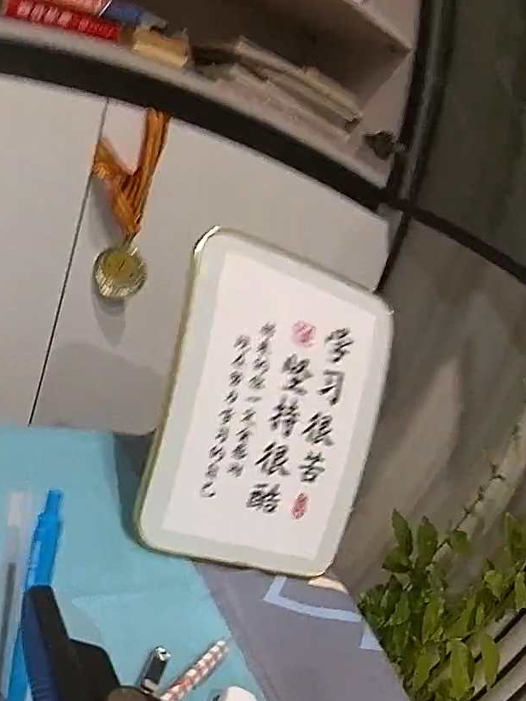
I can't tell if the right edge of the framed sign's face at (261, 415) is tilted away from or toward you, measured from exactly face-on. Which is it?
Away.
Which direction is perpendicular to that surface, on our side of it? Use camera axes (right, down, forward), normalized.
(0.47, 0.00, -0.88)
